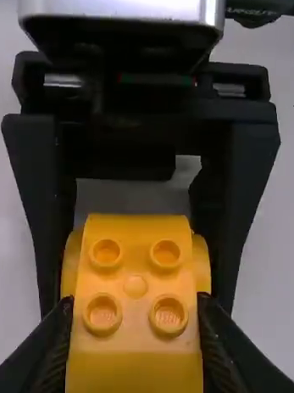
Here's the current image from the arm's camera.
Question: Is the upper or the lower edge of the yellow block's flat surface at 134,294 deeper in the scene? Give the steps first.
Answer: Normal (right, down, forward): [0.04, -0.59, -0.80]
Result: upper

